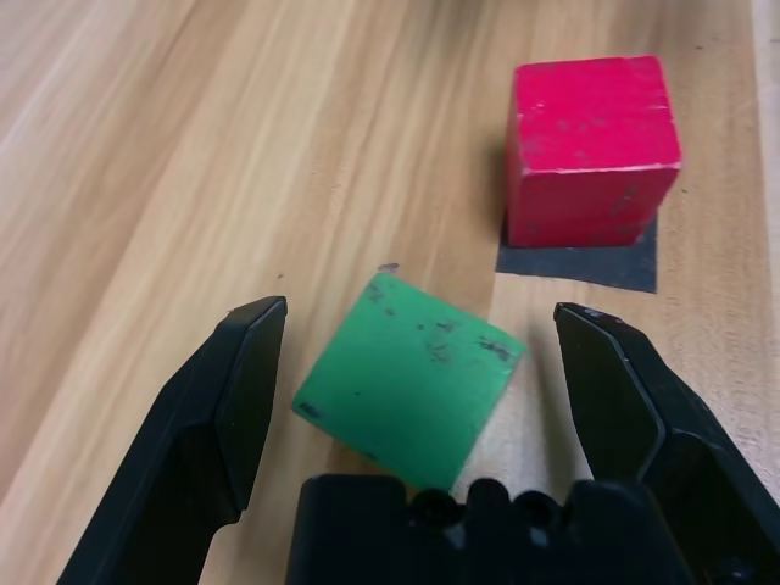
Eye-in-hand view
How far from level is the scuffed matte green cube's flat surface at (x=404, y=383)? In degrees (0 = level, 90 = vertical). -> 3 deg
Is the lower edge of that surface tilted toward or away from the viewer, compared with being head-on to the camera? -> toward
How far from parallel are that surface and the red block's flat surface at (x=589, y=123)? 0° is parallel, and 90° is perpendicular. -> 3 deg
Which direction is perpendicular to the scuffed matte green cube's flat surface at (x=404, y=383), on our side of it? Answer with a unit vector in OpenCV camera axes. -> [-0.11, -0.37, -0.92]
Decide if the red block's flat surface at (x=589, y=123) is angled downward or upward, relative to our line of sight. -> up
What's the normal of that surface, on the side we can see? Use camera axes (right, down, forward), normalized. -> [-0.17, -0.36, -0.92]
